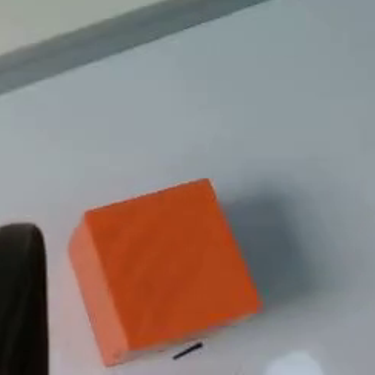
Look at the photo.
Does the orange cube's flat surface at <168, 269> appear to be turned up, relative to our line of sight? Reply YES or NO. YES
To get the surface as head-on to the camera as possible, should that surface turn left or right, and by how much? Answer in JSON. {"turn": "left", "degrees": 12}
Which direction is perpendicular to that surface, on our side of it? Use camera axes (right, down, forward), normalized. (0.22, -0.33, -0.92)
